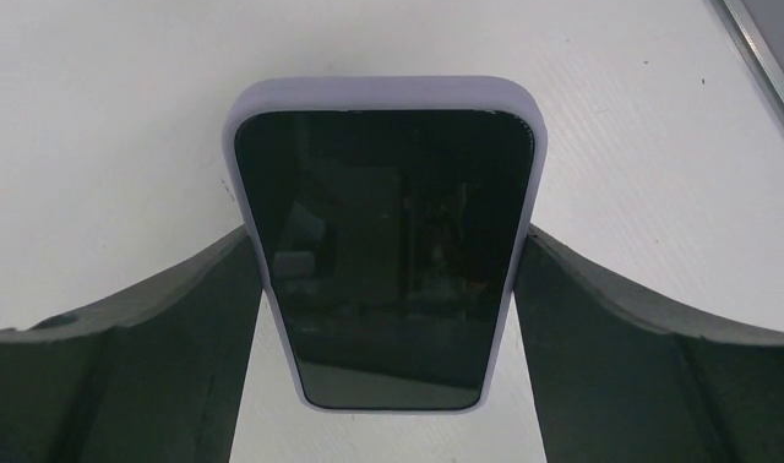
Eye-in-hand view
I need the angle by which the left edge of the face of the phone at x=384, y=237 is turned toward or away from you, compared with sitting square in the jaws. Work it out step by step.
Normal (right, down, forward): [-0.02, 0.70, -0.71]
Line between the fingertips: [1.00, 0.00, -0.01]
Result: 1 degree away
